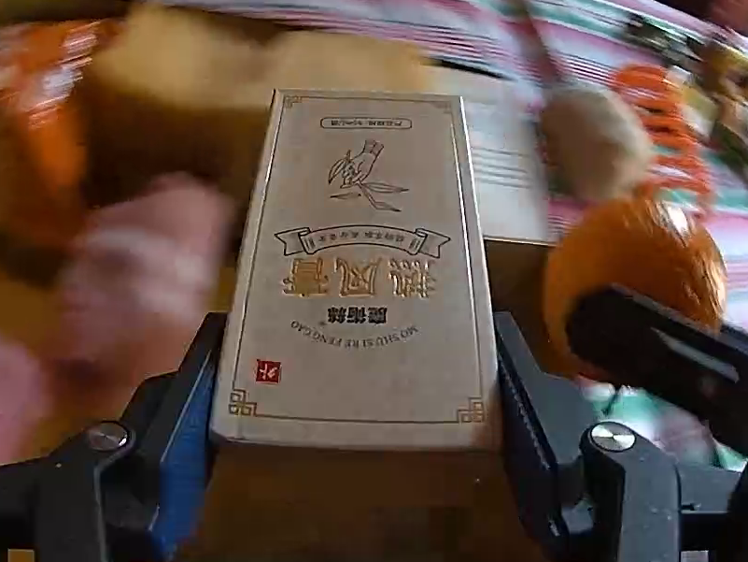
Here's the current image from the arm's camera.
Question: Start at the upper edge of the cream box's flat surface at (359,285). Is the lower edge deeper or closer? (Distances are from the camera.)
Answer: closer

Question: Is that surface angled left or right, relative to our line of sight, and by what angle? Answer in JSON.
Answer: {"direction": "none", "degrees": 0}

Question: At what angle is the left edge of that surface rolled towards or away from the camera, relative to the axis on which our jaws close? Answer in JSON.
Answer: {"direction": "away", "degrees": 1}

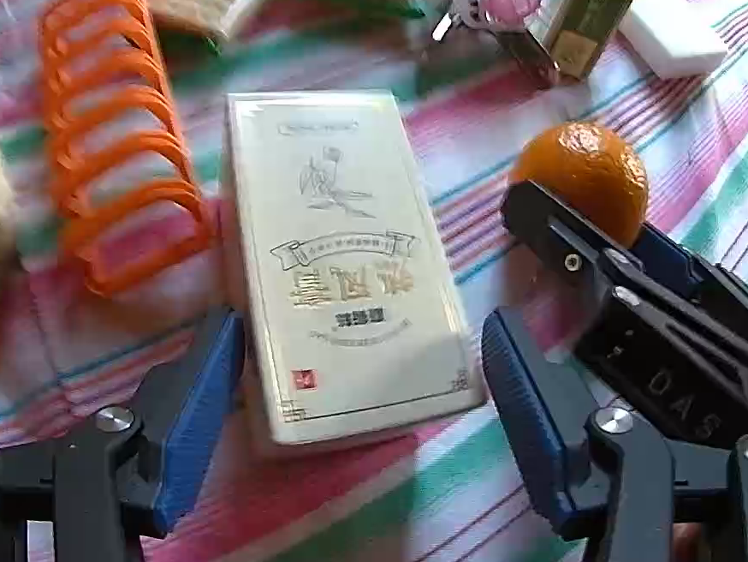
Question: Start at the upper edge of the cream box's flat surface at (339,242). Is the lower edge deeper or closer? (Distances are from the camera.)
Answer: closer

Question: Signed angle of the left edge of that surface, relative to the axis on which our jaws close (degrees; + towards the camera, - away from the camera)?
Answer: 9

